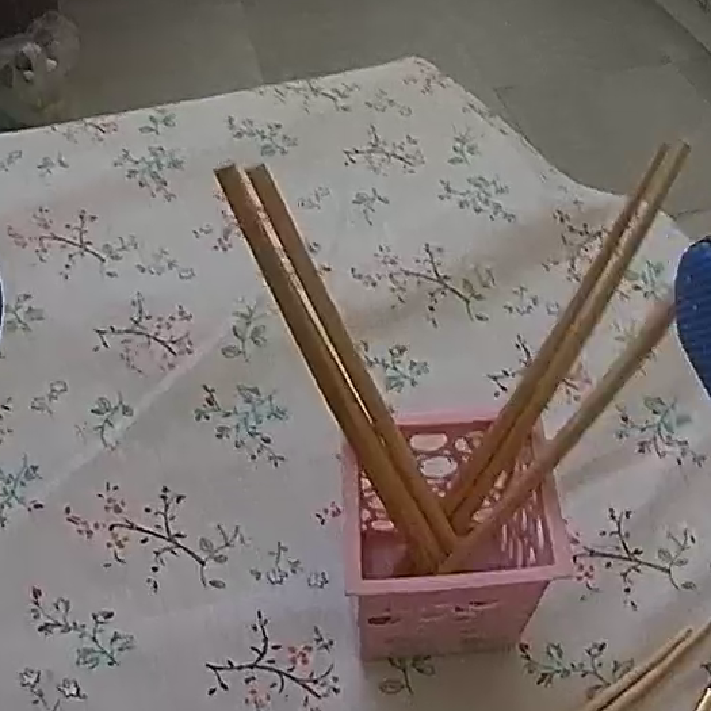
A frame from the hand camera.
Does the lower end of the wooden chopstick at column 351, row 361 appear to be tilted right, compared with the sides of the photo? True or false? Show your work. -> Ends: lower column 452, row 550; upper column 256, row 166
Result: True
